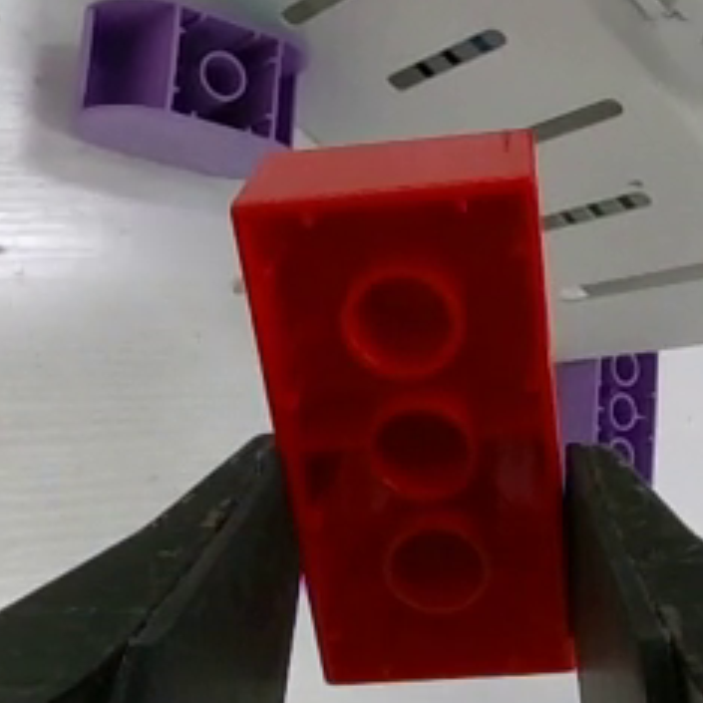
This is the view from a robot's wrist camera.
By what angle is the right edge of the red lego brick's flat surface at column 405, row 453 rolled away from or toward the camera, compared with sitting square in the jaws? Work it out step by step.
Normal (right, down, forward): (-0.15, 0.48, -0.87)
Line between the fingertips: (0.99, -0.01, -0.11)
Result: 3 deg toward the camera
